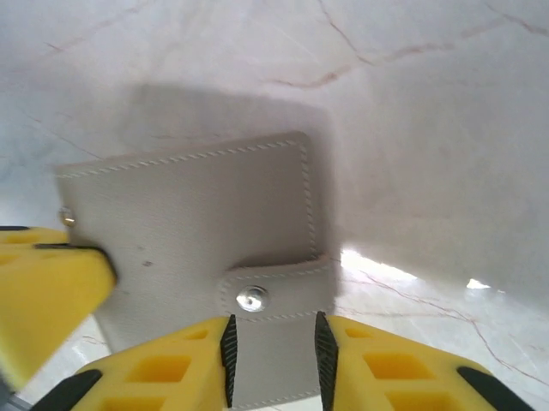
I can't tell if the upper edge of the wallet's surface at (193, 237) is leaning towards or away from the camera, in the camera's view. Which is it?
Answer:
Towards.
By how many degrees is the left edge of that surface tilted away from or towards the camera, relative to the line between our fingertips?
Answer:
3° towards.
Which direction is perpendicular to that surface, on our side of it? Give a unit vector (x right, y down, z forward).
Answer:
x=0.05, y=0.25, z=-0.97
